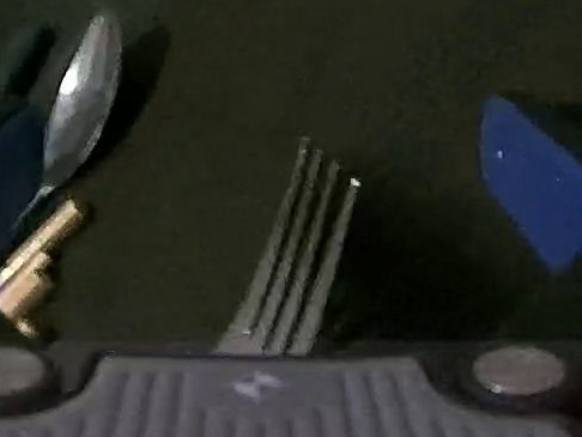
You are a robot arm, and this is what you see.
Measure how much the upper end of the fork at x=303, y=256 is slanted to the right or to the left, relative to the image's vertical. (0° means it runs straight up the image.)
To the right by 16°
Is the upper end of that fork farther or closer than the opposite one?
Farther
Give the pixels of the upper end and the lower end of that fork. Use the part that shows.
x=334, y=146 and x=271, y=366
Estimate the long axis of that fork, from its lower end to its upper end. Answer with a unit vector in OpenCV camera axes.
(0.24, -0.83, 0.50)
